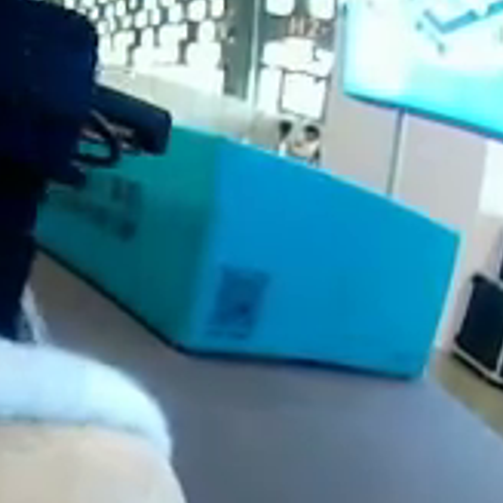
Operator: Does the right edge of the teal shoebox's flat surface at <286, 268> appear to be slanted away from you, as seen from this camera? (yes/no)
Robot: yes
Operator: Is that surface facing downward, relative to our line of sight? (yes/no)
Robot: yes
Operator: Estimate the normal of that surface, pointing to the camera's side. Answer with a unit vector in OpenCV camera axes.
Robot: x=0.62, y=0.29, z=-0.73
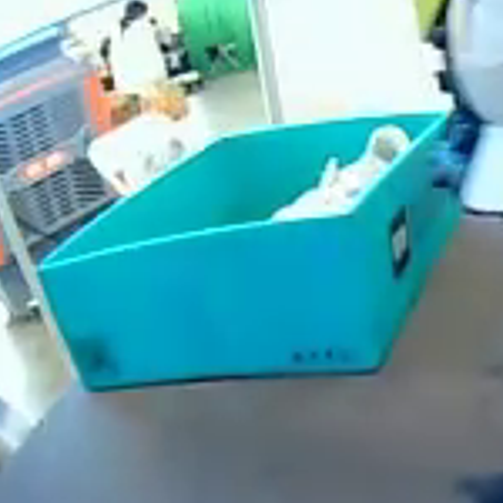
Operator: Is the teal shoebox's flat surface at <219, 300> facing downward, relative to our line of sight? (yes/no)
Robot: yes
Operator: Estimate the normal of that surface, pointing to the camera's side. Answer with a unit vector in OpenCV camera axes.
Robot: x=-0.38, y=0.44, z=-0.82
